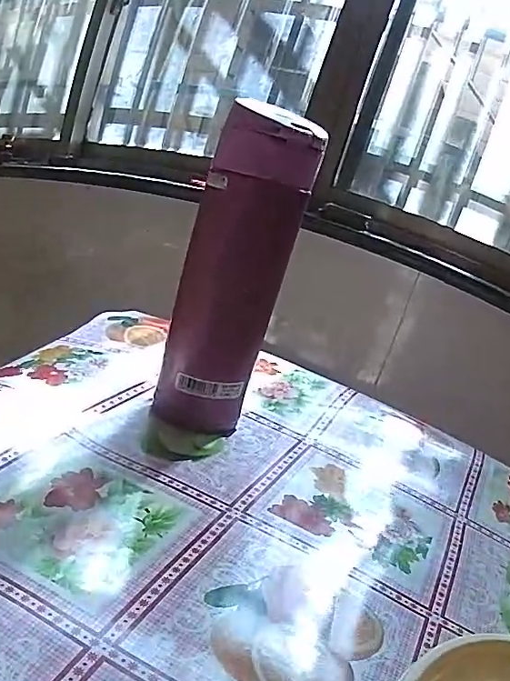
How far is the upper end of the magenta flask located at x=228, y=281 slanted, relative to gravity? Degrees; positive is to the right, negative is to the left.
1

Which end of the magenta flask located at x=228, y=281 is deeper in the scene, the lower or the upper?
Lower

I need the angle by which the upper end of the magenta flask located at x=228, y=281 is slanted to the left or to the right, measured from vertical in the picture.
16° right

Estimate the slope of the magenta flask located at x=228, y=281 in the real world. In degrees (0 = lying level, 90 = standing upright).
89°

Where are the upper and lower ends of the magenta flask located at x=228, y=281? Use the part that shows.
x=282, y=106 and x=182, y=462

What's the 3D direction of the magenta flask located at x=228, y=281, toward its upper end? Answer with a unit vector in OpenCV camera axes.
x=0.26, y=-0.92, z=-0.28

